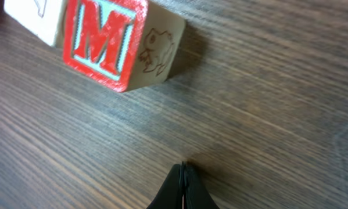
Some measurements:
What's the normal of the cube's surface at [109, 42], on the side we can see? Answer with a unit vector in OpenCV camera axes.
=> x=-0.40, y=0.23, z=-0.89
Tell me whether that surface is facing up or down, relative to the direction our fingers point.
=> Up.
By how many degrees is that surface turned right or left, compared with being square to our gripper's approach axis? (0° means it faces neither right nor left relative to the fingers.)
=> 20 deg left.
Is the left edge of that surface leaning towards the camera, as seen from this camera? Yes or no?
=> No.
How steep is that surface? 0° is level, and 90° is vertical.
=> 1 deg.
